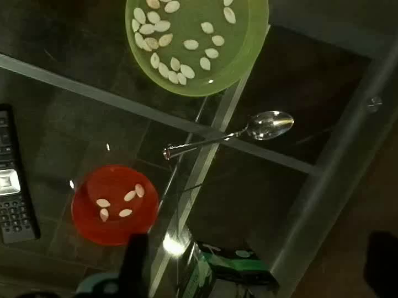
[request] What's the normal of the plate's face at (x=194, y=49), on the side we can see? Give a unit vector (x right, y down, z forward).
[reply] (0.25, 0.31, -0.92)
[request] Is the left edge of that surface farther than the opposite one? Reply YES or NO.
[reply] NO
